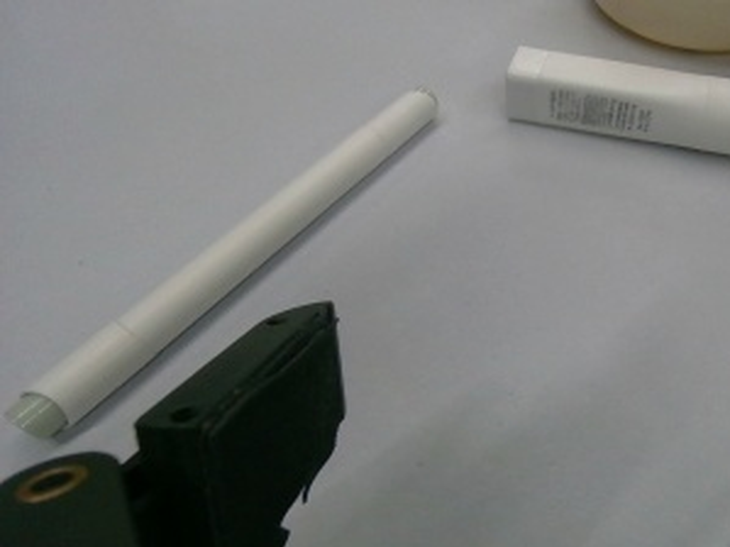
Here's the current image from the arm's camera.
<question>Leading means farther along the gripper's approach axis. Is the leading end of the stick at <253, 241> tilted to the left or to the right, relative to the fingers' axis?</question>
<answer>Right</answer>
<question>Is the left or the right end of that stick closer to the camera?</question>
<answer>Left</answer>
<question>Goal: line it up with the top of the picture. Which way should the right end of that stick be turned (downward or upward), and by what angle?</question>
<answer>Turn it down by 39 degrees</answer>
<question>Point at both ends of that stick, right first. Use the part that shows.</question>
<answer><432, 94> and <22, 430></answer>
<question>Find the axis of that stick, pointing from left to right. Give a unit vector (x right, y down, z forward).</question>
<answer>[0.66, -0.67, 0.32]</answer>
